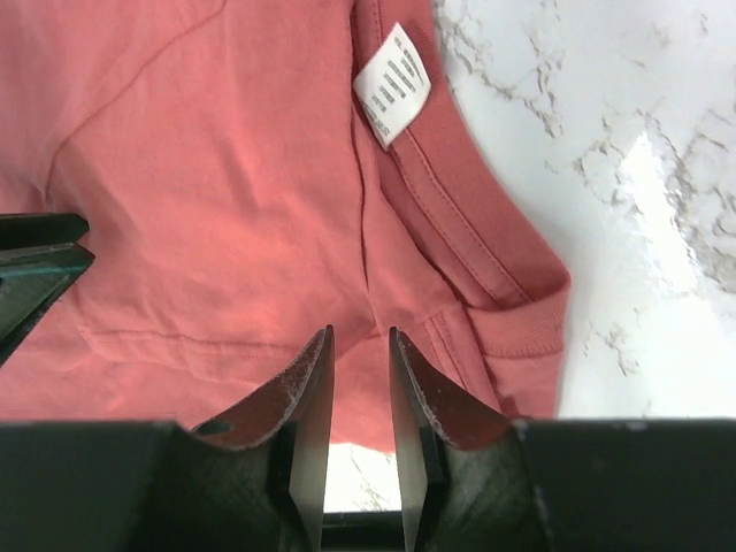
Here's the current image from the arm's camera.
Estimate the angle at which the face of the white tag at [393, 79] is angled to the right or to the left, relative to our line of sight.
23° to the left

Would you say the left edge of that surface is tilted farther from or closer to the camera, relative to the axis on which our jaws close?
farther from the camera

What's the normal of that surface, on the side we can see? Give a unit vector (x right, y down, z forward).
[-0.44, 0.46, -0.77]

